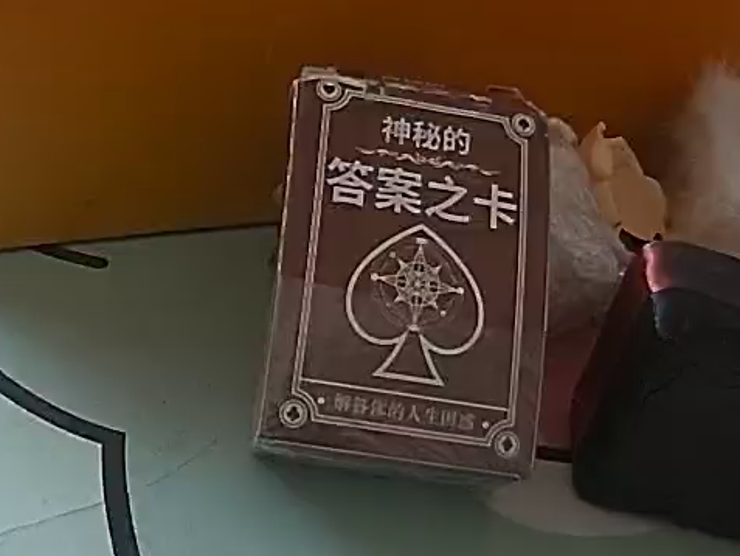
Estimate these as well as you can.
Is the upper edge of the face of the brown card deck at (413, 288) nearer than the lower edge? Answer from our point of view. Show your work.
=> Normal (right, down, forward): x=0.16, y=-0.28, z=-0.95
Result: No.
